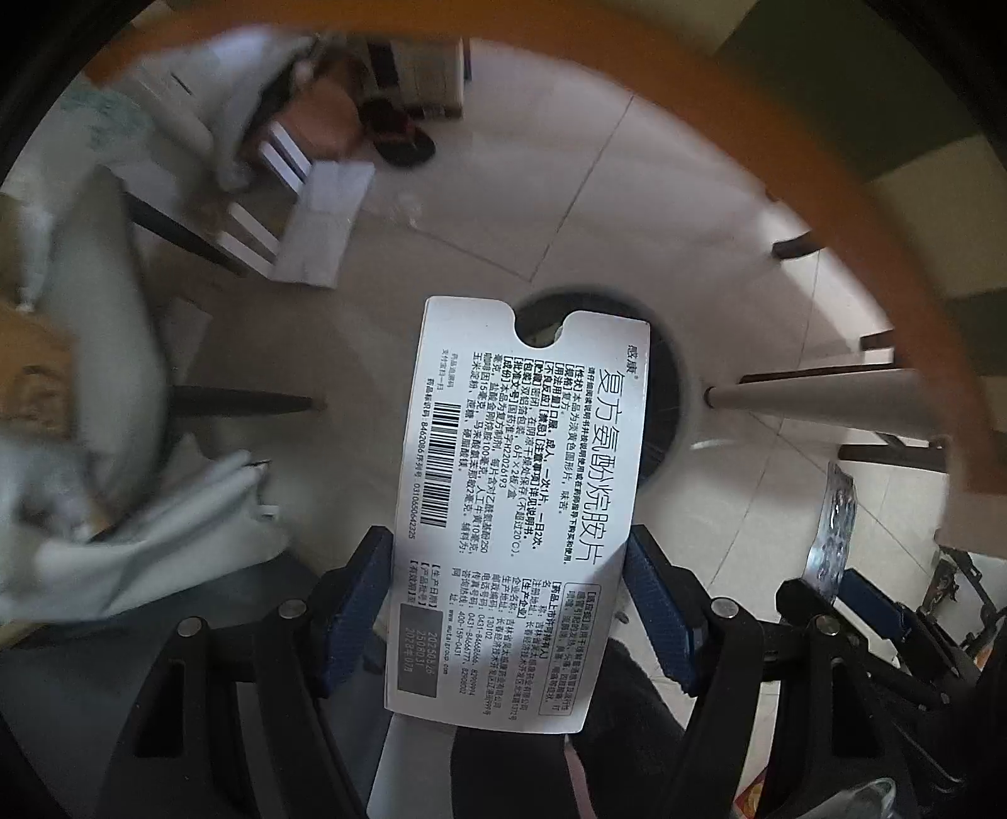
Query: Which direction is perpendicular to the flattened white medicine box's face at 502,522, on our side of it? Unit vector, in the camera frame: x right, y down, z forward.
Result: x=-0.04, y=-0.08, z=-1.00
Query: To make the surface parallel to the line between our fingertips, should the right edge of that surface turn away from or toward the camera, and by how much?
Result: Turn it away from the camera by 2°.
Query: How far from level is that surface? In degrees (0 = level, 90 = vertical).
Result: 8°.
